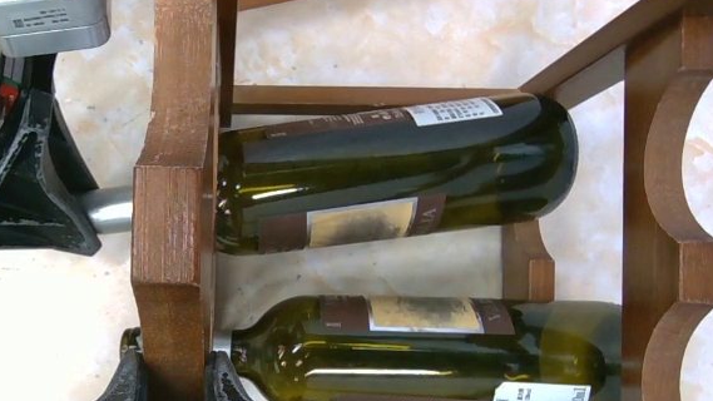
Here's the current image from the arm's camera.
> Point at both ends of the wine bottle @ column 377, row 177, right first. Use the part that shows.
column 577, row 151 and column 212, row 199
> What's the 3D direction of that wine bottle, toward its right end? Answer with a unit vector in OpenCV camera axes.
x=0.95, y=-0.11, z=0.30
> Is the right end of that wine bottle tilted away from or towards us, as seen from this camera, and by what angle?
22 deg away from us
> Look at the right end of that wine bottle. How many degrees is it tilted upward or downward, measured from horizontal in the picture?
8 deg upward
